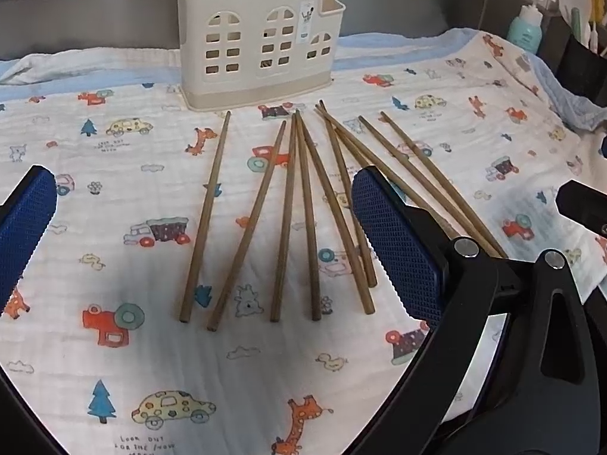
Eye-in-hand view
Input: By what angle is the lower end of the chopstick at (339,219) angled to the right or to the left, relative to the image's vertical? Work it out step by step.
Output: Ends: lower (371,313); upper (302,124)
Result: Right by 20 degrees
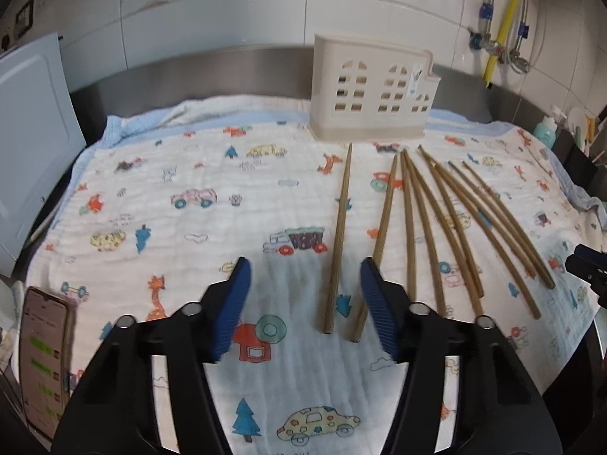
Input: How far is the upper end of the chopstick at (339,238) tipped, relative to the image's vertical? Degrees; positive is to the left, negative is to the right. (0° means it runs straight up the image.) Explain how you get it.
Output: Ends: upper (349,142); lower (325,333)
Result: -7
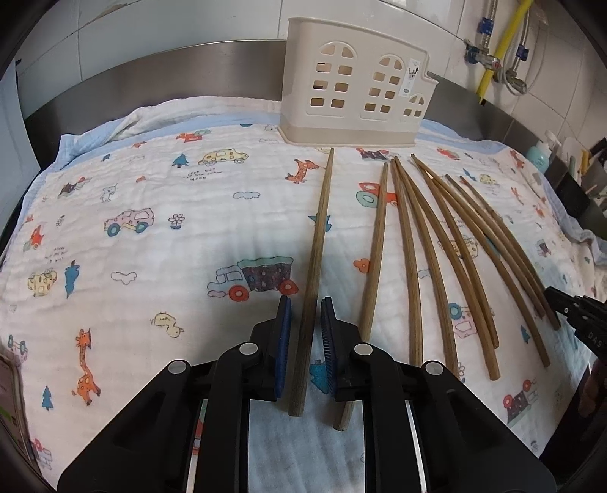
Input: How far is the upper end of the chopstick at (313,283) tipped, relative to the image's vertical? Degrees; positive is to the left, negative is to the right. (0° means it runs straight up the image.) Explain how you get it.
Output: Ends: upper (330,147); lower (293,416)
Result: -8
